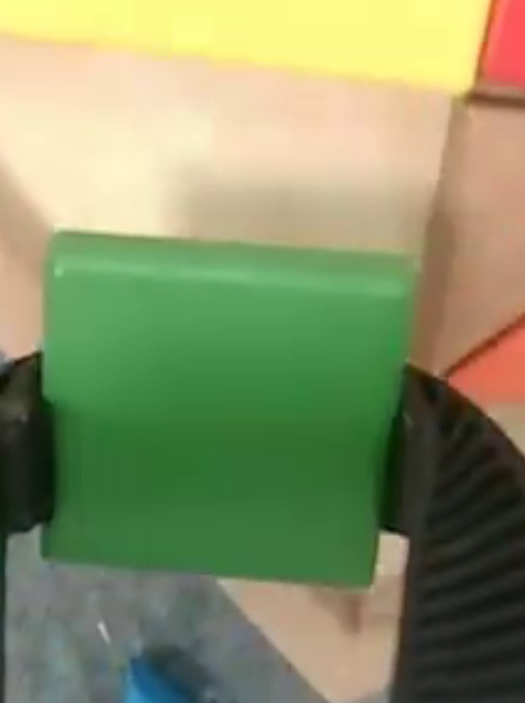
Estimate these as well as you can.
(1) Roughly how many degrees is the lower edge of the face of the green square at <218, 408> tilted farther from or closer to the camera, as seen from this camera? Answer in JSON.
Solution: {"direction": "farther", "degrees": 26}
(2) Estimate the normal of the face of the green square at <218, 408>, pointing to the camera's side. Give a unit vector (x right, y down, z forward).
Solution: x=0.02, y=0.39, z=-0.92
